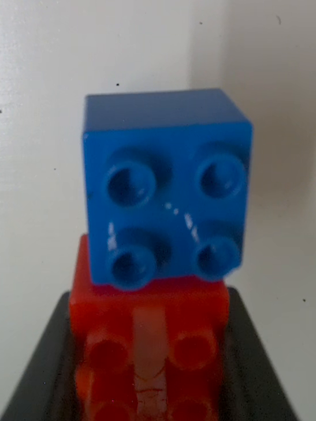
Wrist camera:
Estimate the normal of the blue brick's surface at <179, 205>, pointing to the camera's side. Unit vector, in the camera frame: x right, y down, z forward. x=0.11, y=0.41, z=-0.91
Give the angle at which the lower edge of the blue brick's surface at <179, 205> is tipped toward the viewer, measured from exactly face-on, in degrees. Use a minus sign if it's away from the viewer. -24
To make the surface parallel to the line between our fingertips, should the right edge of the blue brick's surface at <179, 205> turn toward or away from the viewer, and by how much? Turn it toward the viewer by 4°
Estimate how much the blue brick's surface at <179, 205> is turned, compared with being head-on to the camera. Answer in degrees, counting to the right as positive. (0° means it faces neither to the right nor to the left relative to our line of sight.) 10
